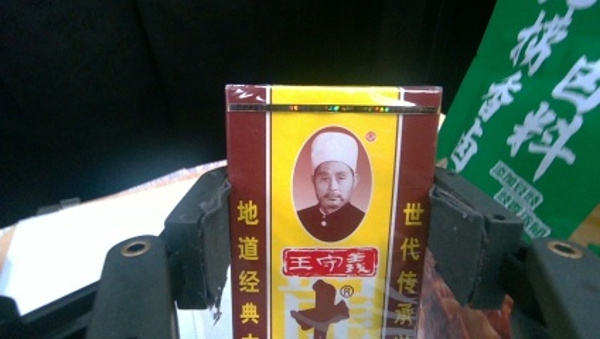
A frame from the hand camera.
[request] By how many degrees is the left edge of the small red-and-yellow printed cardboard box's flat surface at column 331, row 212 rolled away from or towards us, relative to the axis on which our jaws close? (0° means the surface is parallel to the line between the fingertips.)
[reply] Away by 1°.
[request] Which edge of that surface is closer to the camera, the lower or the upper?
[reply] Upper.
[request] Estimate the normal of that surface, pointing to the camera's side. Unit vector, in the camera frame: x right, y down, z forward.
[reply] (0.00, 0.17, -0.98)
